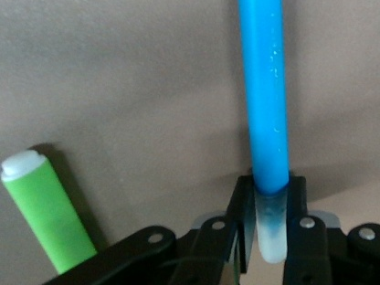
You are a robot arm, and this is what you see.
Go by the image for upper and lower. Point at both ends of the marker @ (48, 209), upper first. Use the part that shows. (18, 153) and (77, 265)
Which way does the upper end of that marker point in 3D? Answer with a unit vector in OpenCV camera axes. [-0.33, -0.86, -0.38]
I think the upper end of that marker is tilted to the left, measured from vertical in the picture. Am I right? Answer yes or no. yes
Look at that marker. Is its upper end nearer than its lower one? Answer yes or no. yes
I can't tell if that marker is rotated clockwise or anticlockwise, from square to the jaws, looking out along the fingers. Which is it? anticlockwise
